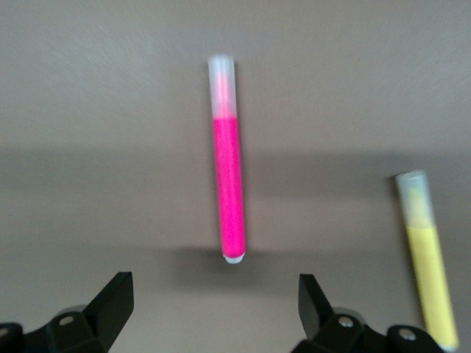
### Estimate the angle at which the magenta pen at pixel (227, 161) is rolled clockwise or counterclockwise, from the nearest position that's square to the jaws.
3 degrees counterclockwise.

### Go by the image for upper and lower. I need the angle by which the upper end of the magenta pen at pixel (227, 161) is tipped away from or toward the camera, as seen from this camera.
9 degrees toward.

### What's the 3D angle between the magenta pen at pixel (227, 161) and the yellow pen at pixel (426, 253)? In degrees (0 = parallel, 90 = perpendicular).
12 degrees.

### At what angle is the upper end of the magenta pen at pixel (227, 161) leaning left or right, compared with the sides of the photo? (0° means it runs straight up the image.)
4 degrees left.

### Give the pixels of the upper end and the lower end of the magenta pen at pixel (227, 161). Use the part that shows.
(219, 55) and (235, 263)

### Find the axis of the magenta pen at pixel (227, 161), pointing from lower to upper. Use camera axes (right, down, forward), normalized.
(-0.07, -0.98, -0.19)

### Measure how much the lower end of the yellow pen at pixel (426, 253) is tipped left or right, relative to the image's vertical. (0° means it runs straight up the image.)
11 degrees right.

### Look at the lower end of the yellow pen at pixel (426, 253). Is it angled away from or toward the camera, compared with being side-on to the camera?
Away.

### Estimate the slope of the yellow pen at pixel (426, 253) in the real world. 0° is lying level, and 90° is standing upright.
1 degree.

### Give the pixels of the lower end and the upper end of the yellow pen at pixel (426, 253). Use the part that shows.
(445, 350) and (411, 171)

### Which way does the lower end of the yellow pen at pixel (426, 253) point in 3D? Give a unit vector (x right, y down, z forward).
(0.28, 0.95, 0.15)

